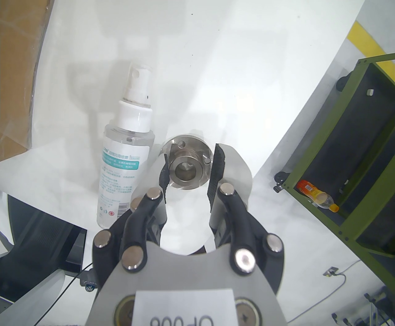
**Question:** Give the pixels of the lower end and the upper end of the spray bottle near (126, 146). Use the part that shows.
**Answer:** (110, 228) and (143, 65)

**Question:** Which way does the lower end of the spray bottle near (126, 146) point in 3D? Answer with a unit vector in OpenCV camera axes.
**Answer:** (-0.29, 0.93, 0.22)

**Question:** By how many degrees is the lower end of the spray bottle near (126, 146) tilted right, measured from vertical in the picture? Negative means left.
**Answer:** -12

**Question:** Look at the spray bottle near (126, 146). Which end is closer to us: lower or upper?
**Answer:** the upper end

